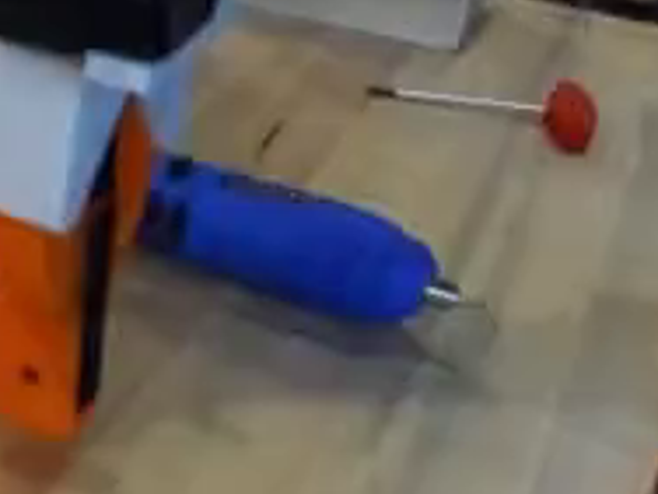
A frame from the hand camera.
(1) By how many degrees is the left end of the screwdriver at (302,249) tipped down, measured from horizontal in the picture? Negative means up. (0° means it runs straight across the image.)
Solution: -18
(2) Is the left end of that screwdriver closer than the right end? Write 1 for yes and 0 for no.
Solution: 0
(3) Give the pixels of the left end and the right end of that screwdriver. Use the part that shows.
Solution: (149,199) and (460,301)
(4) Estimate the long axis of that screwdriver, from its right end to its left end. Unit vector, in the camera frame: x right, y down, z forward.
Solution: x=-0.92, y=-0.32, z=0.22
